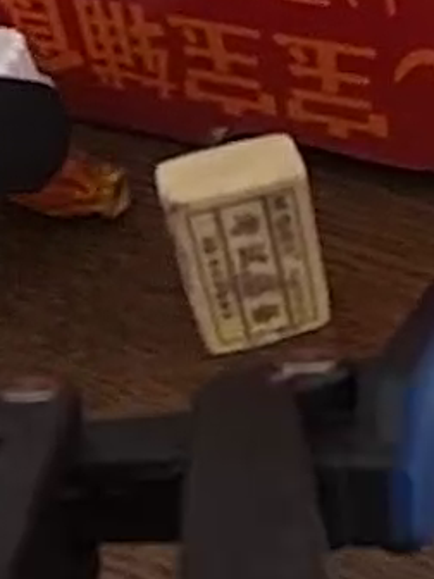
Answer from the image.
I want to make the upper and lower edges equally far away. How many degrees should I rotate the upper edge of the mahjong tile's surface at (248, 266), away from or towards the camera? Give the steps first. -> Normal (right, down, forward): [0.19, 0.60, -0.78]
Result: turn it 37° away from the camera
